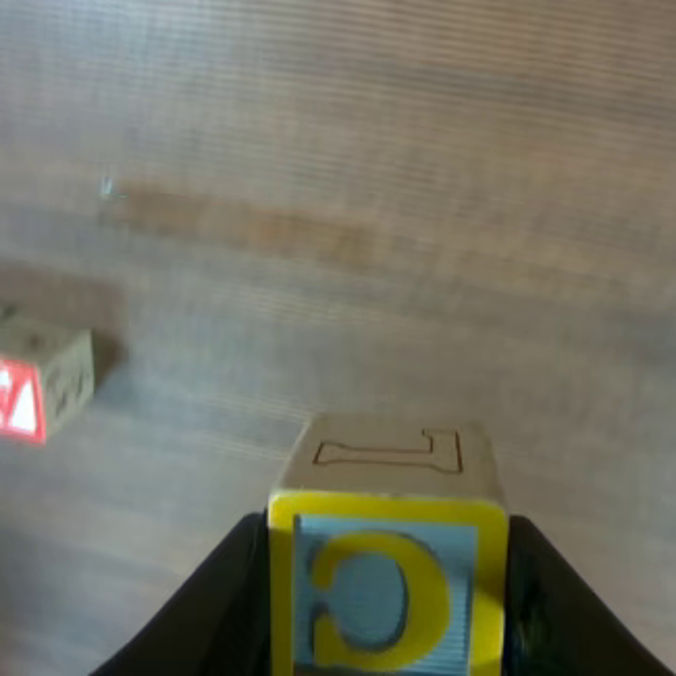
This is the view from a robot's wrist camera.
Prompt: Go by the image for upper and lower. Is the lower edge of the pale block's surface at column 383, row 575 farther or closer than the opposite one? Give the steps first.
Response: Normal (right, down, forward): (-0.11, 0.16, -0.98)
Result: farther

